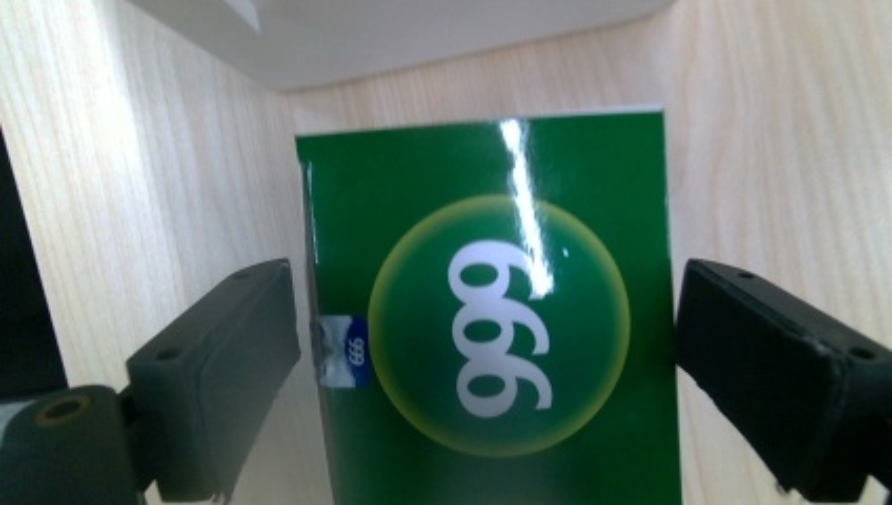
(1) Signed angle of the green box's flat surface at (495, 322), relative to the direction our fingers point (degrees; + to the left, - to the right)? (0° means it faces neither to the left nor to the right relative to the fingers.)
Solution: 1
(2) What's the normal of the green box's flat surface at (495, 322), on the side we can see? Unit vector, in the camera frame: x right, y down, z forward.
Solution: x=-0.01, y=0.07, z=-1.00
